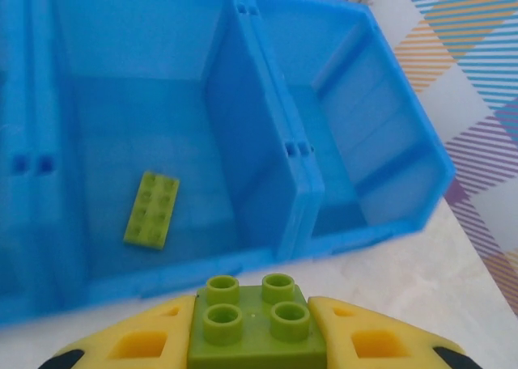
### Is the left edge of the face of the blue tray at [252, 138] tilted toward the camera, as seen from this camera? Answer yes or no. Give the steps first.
Normal (right, down, forward): x=-0.89, y=0.08, z=-0.45
Result: no

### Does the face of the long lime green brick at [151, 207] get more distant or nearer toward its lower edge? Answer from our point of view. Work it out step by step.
Normal (right, down, forward): x=0.39, y=-0.40, z=-0.83
Result: nearer

